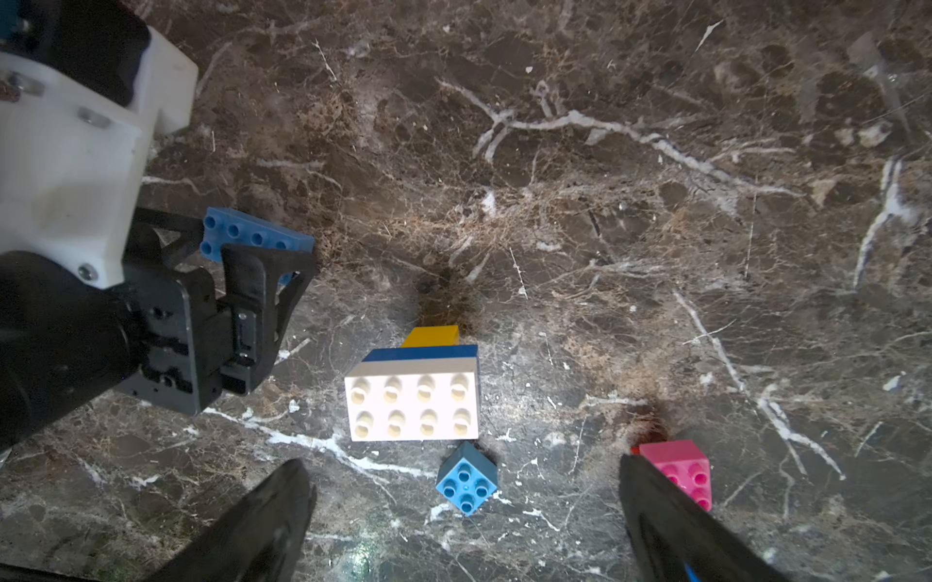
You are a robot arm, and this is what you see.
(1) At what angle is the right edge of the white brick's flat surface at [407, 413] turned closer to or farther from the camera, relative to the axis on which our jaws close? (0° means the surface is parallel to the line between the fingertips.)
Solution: Closer to the camera by 4°
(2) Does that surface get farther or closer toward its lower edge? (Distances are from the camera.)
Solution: Farther
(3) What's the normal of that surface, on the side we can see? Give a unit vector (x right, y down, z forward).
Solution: (-0.07, 0.14, -0.99)
